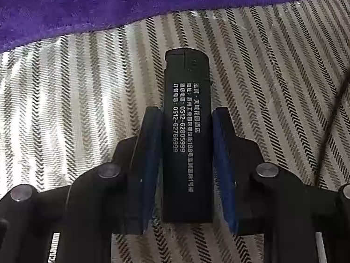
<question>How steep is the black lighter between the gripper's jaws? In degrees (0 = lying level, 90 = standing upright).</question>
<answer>4 degrees</answer>
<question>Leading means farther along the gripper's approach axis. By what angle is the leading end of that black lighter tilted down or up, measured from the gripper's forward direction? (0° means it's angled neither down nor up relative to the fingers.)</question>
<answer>up by 45 degrees</answer>
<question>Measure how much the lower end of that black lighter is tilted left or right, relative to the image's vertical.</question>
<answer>0 degrees</answer>
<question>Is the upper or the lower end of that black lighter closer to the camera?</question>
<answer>lower</answer>
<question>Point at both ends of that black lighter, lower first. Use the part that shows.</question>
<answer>(187, 223) and (187, 48)</answer>
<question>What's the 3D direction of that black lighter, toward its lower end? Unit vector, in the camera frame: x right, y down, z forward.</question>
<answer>[-0.01, 0.98, -0.20]</answer>
